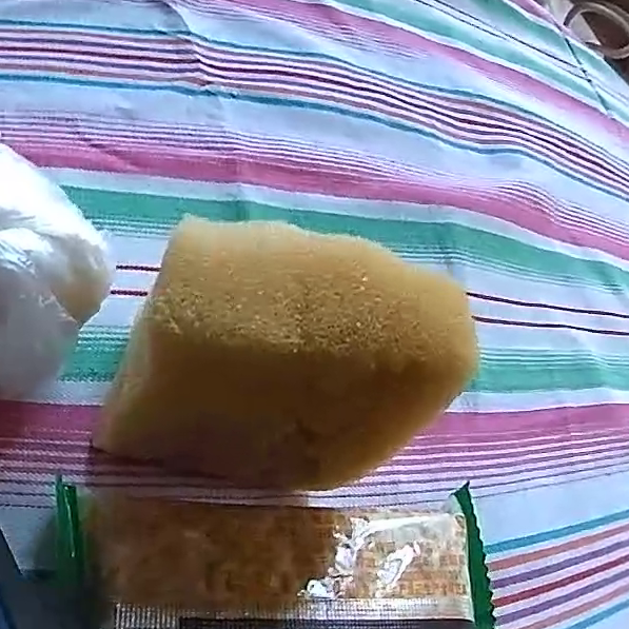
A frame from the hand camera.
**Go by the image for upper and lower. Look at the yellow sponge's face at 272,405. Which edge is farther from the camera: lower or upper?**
Lower

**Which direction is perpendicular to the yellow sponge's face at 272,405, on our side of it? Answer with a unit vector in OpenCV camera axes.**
x=0.10, y=0.79, z=-0.61

